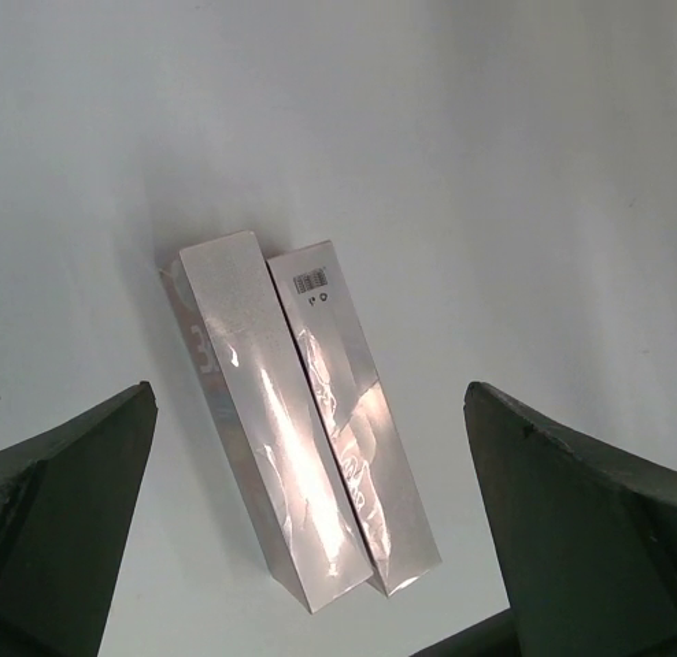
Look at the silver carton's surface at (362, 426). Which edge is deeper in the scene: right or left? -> Right
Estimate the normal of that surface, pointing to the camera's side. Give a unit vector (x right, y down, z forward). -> x=0.47, y=-0.08, z=-0.88
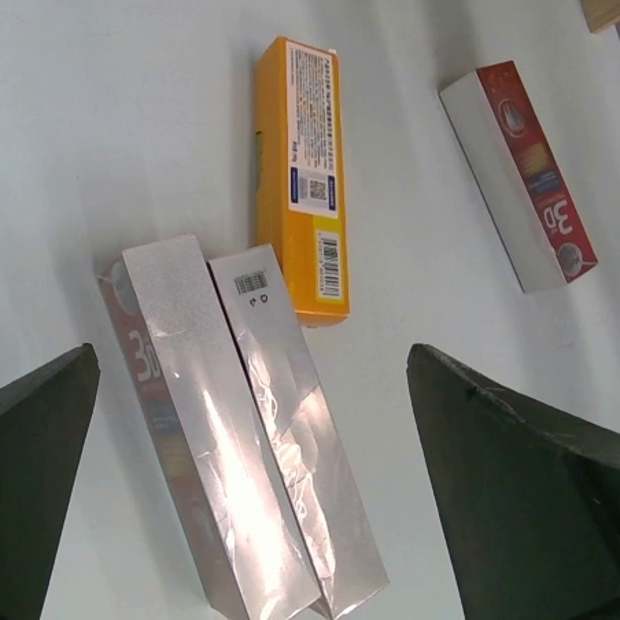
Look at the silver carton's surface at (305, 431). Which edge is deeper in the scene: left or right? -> Right
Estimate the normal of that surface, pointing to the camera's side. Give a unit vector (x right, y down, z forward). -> x=0.54, y=-0.19, z=-0.82
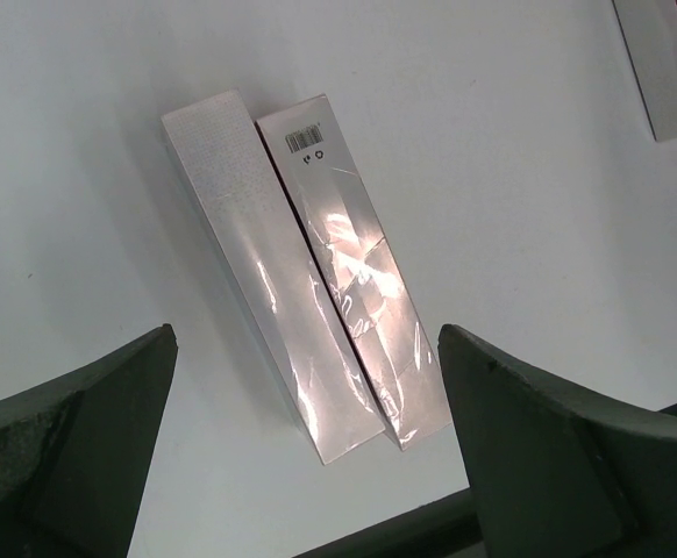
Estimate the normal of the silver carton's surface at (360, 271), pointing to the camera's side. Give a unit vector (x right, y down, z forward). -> x=0.33, y=0.02, z=-0.95
